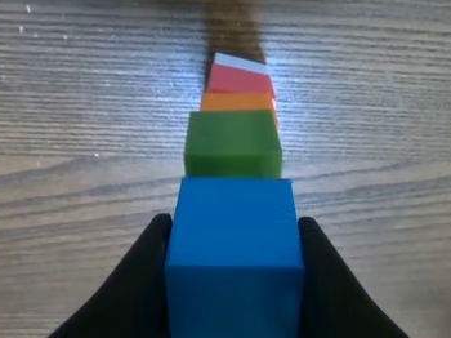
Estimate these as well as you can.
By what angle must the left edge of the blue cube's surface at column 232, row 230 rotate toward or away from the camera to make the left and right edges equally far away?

turn it away from the camera by 1 degree

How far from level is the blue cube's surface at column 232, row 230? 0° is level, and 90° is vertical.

82 degrees

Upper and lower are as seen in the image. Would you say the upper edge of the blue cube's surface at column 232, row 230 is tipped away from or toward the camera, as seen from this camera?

away

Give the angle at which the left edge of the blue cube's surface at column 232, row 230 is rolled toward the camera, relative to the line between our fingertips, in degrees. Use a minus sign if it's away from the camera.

-1

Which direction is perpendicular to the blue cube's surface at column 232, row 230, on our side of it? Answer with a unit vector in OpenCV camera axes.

[0.00, -0.77, -0.64]

